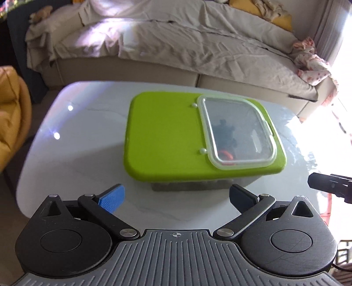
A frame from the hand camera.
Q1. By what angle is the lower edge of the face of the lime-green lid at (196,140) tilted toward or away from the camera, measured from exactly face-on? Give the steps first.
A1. Normal (right, down, forward): (0.11, -0.54, -0.83)
Result: 35 degrees toward

